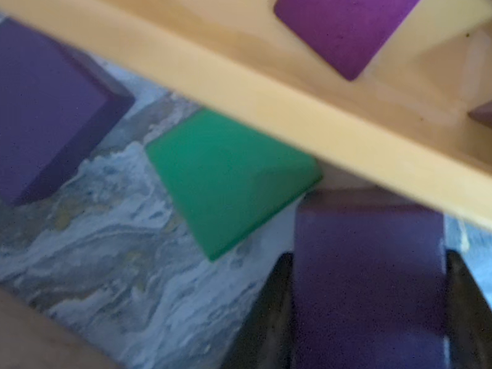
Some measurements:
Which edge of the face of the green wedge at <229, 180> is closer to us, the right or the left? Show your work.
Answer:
Normal (right, down, forward): (-0.15, 0.13, -0.98)
Result: Right.
